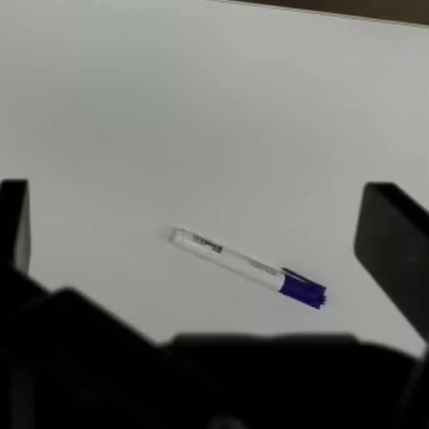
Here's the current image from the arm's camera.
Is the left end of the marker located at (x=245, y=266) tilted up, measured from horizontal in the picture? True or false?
true
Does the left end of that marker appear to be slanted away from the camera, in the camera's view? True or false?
false
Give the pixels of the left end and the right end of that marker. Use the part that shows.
(x=172, y=234) and (x=325, y=301)
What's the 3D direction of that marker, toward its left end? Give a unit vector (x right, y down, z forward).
(-0.88, -0.38, -0.29)
